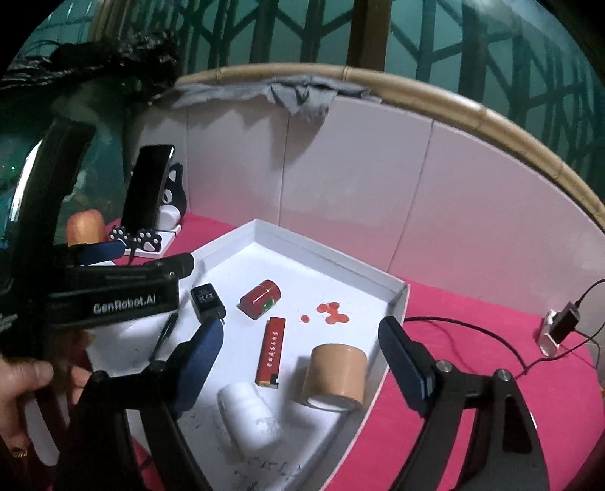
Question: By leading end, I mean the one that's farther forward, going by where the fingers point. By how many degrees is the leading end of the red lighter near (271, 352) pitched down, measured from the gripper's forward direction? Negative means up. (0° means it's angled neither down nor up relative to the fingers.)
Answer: -21

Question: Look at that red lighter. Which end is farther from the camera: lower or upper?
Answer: The upper end

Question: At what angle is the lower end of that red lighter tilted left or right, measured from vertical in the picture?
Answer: 8° left

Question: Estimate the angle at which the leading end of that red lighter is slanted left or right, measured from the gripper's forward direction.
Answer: 3° right

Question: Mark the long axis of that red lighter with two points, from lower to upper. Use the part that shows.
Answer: (266, 387) and (276, 316)

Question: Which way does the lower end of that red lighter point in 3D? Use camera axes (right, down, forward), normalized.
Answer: x=-0.04, y=0.56, z=-0.83

